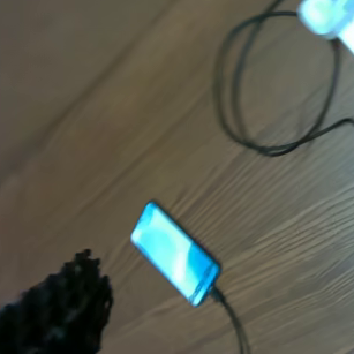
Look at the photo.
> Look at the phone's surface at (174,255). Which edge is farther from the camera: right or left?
left
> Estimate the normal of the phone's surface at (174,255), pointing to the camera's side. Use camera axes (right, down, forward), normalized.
(-0.67, 0.06, -0.74)
